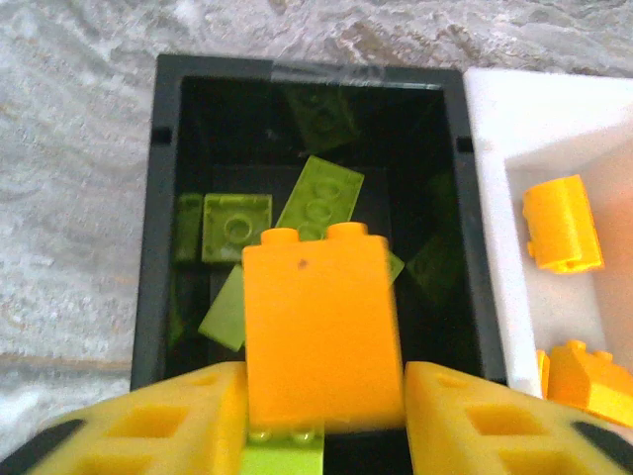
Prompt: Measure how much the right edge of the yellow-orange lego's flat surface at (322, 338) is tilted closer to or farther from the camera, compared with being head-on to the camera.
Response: 1 degree closer.

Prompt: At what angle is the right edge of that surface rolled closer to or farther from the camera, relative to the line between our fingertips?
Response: 0 degrees.

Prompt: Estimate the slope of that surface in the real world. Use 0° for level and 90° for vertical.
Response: 9 degrees.

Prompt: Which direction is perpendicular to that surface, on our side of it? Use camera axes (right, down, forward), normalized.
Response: (-0.03, -0.18, -0.98)

